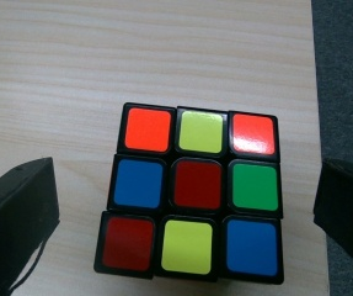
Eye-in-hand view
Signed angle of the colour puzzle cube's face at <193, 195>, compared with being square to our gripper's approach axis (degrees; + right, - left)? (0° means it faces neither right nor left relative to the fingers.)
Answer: 4
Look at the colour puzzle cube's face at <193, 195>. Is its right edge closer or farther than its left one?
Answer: farther
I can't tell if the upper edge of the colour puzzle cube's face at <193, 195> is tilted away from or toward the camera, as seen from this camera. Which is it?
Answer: away from the camera
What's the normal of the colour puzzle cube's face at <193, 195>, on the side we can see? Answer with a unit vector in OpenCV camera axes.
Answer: (0.11, -0.31, -0.94)
